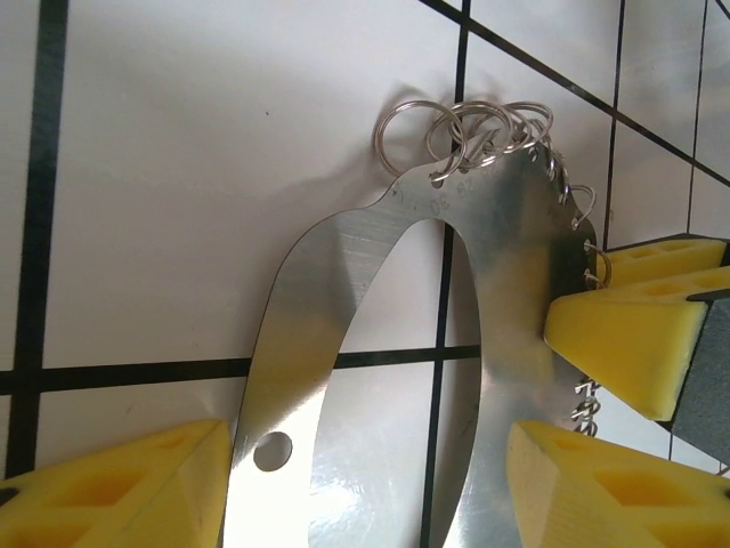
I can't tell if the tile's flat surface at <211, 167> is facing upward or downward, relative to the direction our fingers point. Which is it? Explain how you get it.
Normal (right, down, forward): x=0.61, y=0.05, z=-0.79
Fingers: x=0.00, y=-0.44, z=0.90
Result: up
